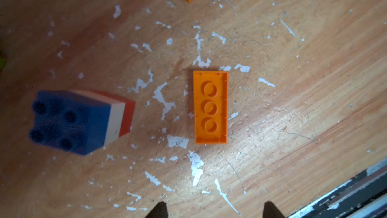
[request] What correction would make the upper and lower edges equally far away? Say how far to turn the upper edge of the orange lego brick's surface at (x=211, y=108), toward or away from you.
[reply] turn it 4 degrees away from me
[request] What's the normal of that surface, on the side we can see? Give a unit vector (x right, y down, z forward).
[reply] (-0.10, 0.07, -0.99)
